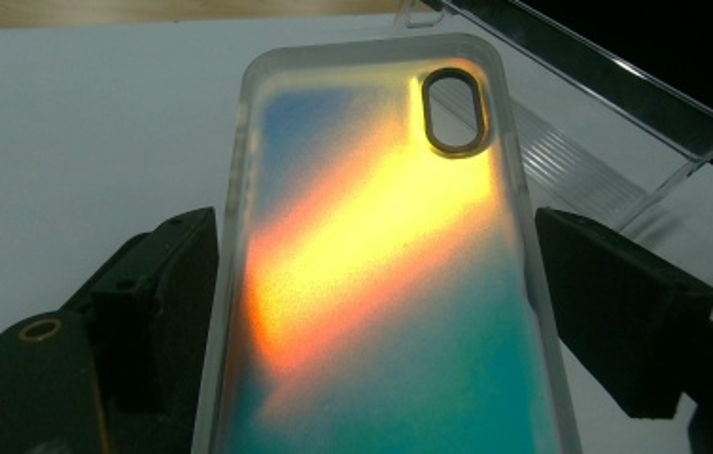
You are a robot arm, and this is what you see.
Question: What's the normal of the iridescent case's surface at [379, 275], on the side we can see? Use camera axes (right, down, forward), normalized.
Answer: [-0.07, -0.34, -0.94]

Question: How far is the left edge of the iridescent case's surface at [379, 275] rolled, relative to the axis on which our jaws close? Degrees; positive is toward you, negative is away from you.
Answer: -7

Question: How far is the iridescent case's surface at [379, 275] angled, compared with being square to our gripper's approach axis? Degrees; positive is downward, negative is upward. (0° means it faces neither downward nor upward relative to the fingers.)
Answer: -38

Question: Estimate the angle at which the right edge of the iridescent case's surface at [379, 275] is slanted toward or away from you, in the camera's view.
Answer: 1° toward

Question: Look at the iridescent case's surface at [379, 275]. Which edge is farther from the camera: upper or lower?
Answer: upper

